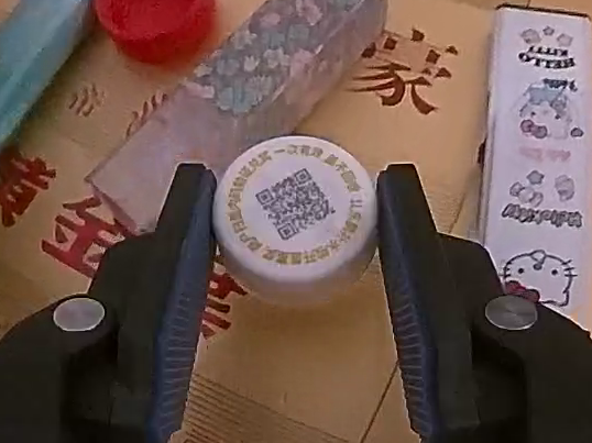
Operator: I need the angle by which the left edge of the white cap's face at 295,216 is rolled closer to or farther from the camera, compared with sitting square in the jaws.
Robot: farther from the camera by 5°
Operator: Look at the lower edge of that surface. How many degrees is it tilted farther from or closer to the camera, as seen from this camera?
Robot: closer to the camera by 21°
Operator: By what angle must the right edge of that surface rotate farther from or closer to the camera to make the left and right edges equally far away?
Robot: turn it farther from the camera by 6°
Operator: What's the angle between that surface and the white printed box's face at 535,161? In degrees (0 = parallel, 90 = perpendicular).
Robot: 2°
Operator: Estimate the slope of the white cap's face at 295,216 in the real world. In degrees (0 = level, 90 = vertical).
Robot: 5°
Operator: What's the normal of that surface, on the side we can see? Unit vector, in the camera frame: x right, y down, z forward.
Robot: (-0.09, -0.35, -0.93)
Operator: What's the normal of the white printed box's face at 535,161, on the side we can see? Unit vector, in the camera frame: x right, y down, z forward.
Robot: (-0.12, -0.36, -0.92)
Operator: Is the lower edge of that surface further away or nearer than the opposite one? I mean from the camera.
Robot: nearer
